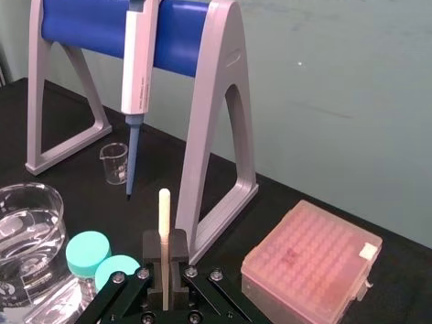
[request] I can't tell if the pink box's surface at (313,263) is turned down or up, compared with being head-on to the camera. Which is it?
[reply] Up
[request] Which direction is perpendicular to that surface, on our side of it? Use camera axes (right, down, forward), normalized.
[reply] (0.03, -0.78, -0.63)
